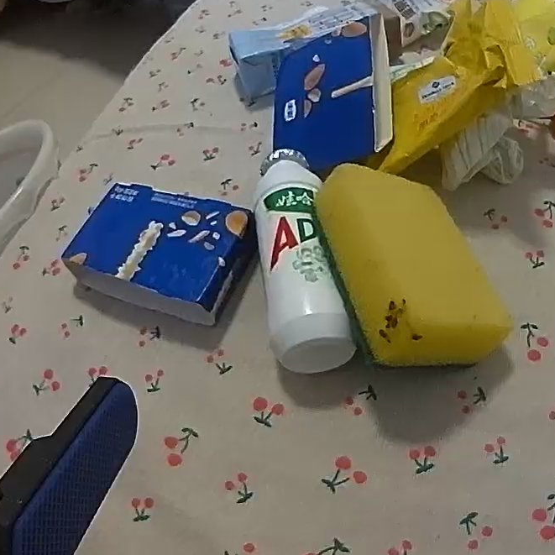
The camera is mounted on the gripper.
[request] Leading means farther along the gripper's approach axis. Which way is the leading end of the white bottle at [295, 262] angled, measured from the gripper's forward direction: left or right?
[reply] Left.
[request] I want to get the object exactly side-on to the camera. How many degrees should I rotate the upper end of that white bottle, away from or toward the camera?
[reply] Turn it toward the camera by 39 degrees.
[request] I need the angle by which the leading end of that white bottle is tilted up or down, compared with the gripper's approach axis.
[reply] Up by 36 degrees.
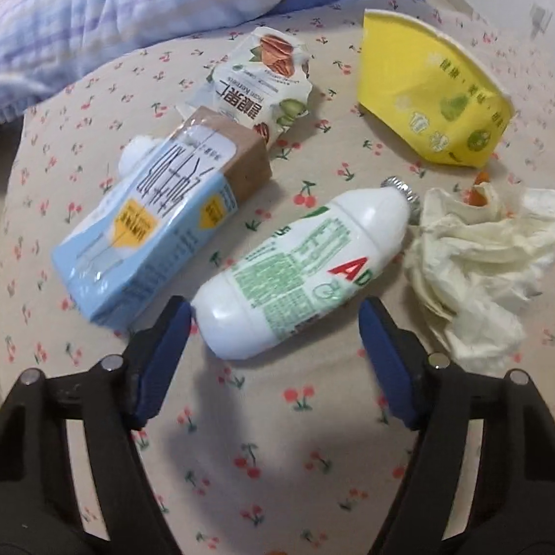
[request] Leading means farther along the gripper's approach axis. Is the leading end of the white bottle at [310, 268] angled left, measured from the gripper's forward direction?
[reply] No.
